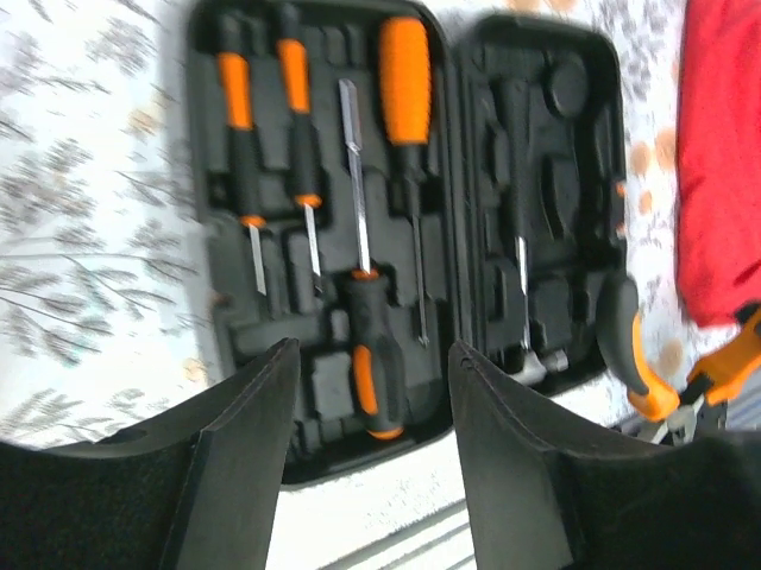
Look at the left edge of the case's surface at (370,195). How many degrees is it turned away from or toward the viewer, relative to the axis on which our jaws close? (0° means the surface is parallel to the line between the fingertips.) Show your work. Normal (right, down, forward): [0.48, 0.08, -0.87]
Line between the fingertips: [1.00, 0.00, 0.00]
Result: toward by 28 degrees
